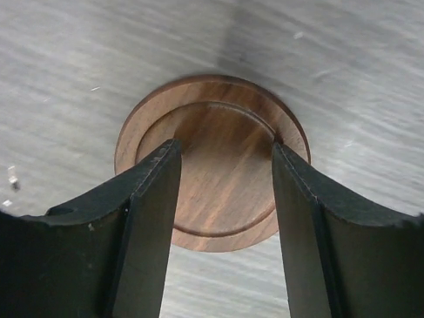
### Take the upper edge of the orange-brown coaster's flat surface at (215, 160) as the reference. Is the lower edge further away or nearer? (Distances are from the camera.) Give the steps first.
Normal (right, down, forward): [-0.04, 0.47, -0.88]
Result: Further away.

